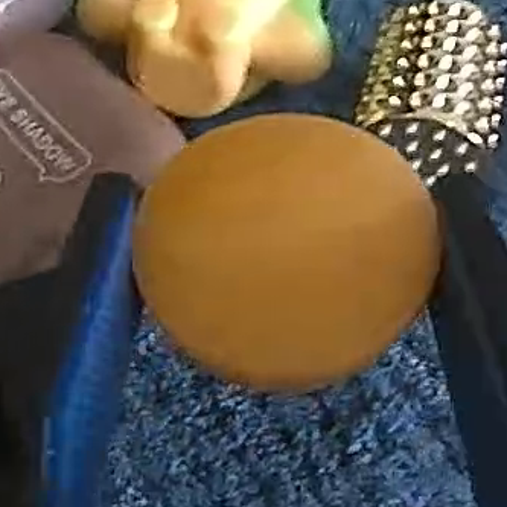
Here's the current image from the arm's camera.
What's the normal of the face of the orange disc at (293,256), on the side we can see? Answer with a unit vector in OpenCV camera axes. (-0.09, -0.35, -0.93)
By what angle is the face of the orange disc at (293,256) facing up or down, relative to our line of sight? 20° up
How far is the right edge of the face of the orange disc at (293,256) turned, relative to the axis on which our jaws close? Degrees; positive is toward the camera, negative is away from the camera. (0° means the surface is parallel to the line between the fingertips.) 4
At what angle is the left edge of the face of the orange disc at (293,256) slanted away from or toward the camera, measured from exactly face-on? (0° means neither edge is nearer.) 3° away from the camera
